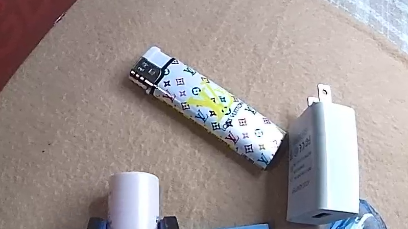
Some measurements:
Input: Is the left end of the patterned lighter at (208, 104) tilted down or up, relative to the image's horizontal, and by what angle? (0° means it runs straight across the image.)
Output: 34 deg up
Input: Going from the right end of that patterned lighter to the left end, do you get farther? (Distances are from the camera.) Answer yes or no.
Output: yes
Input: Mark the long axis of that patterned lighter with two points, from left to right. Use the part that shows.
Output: (137, 59) and (276, 153)
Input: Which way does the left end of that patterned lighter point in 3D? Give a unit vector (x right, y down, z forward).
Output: (-0.82, -0.55, 0.14)
